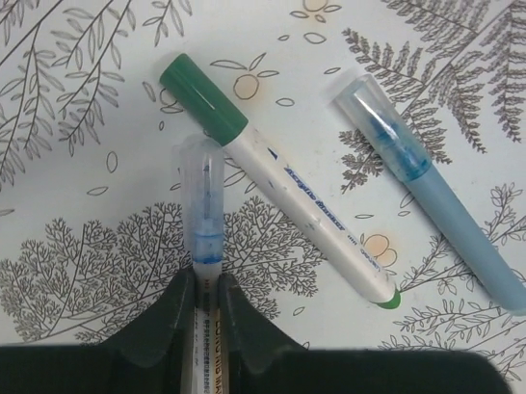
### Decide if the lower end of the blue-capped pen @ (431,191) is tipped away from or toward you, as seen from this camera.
away

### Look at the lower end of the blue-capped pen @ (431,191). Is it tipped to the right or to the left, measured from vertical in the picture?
right

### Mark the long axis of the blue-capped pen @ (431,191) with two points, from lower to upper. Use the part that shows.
(525,314) and (350,84)

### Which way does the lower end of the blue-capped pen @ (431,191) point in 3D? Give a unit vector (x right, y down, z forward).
[0.66, 0.68, 0.32]

